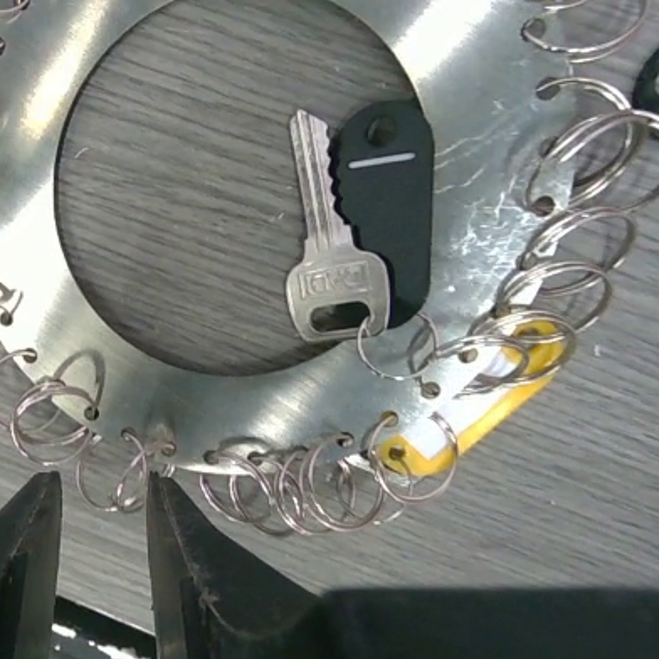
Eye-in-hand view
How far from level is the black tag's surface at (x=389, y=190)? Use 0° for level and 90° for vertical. 6°.
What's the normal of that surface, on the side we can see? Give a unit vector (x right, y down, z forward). x=0.06, y=0.10, z=-0.99
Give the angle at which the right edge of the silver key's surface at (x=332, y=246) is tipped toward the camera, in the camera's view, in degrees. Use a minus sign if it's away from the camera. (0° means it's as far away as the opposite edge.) 8
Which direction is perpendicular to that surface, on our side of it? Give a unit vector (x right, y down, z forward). x=-0.15, y=0.20, z=-0.97
